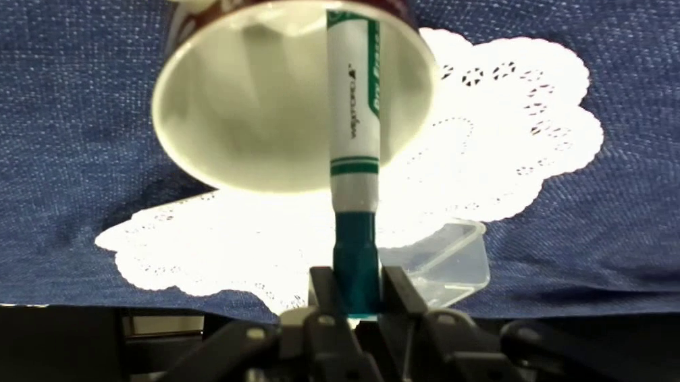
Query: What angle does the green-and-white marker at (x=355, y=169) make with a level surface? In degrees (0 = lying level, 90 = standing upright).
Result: 60°
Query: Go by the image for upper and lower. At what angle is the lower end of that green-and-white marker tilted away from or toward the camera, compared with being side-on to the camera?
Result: 6° toward
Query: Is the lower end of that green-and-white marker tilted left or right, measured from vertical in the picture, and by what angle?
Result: 0°
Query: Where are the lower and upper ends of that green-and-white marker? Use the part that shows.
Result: (x=356, y=316) and (x=354, y=8)
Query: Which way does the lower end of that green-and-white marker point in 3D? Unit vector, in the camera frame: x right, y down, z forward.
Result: x=0.02, y=1.00, z=-0.05
